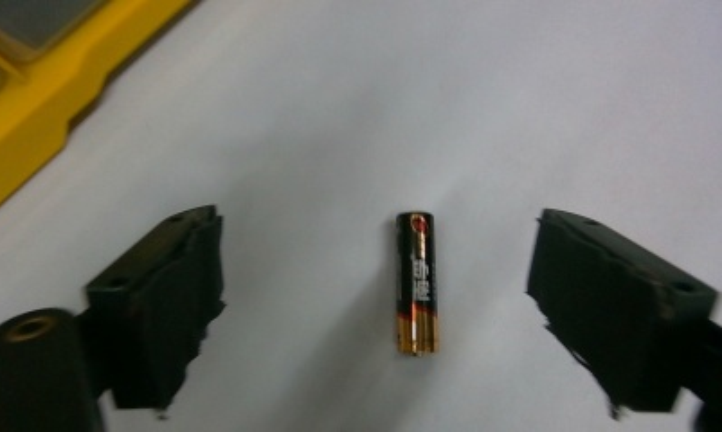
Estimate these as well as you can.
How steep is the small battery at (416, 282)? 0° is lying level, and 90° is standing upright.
2 degrees
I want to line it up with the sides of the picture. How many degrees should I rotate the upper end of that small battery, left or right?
Turn it right by 1 degree
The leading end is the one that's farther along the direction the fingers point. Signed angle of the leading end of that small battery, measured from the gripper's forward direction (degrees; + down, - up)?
-60
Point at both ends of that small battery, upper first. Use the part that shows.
(414, 212) and (418, 355)
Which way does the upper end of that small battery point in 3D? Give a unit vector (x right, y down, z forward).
x=0.00, y=-0.97, z=0.23
